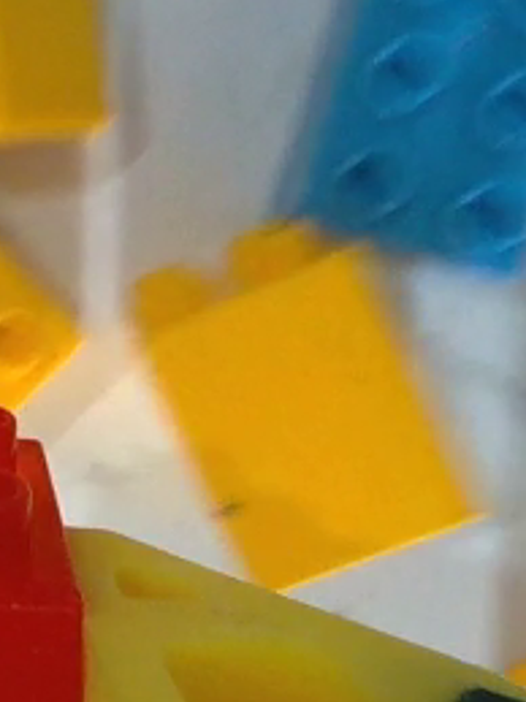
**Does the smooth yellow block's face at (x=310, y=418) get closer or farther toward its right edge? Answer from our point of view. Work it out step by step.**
Normal (right, down, forward): x=0.18, y=0.12, z=-0.98
Result: farther

